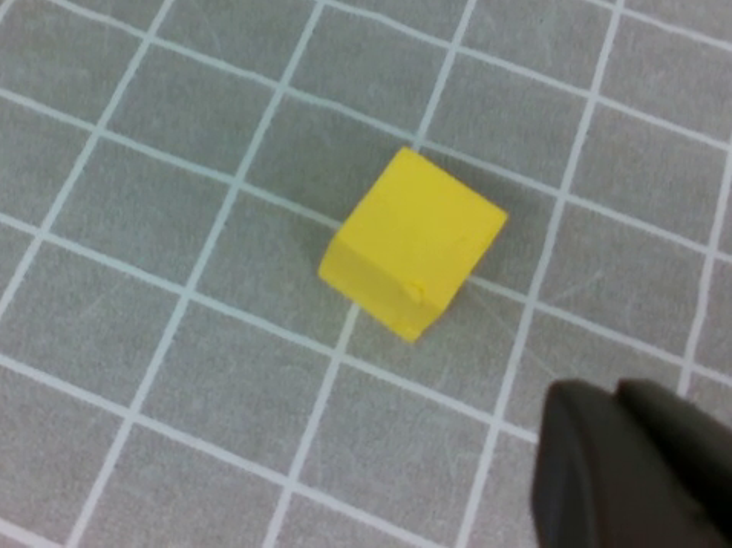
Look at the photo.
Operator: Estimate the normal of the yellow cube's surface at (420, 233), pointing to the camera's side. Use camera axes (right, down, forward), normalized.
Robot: [0.19, -0.31, -0.93]
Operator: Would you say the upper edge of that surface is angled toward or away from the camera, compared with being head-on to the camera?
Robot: Away from the camera.
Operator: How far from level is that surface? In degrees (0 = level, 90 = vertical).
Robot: 1 degree.
